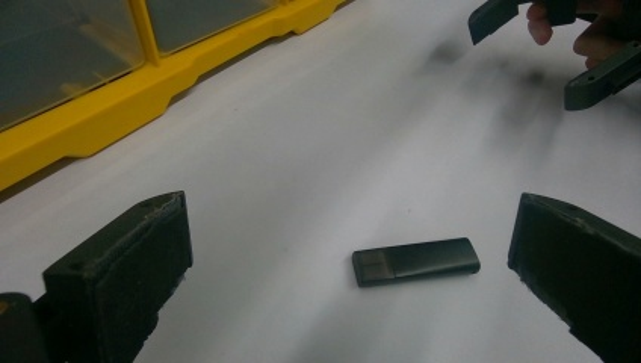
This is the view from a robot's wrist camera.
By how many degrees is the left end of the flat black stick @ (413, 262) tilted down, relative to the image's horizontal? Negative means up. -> 10
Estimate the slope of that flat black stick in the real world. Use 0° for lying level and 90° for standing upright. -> 3 degrees
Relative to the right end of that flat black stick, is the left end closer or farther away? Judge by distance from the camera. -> closer
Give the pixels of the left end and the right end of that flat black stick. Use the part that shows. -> (354, 272) and (477, 251)
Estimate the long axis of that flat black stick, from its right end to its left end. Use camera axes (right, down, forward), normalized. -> [-0.98, 0.11, -0.19]
